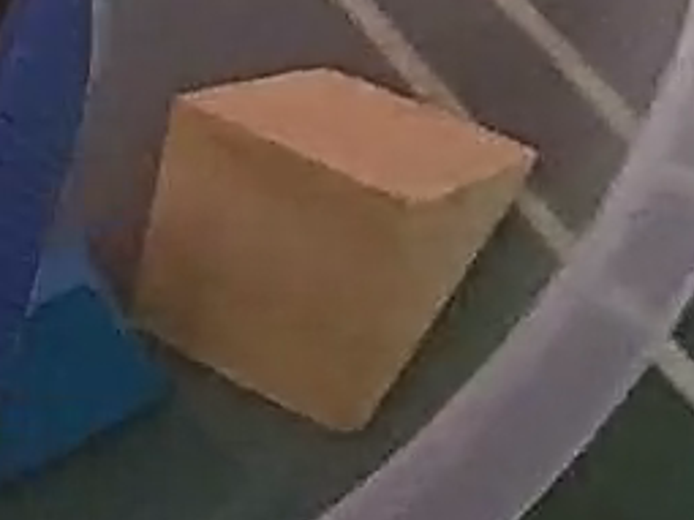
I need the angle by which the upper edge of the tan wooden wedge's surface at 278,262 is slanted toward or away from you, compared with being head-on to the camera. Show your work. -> Normal (right, down, forward): x=-0.45, y=0.30, z=-0.84
Result: 20° toward me.
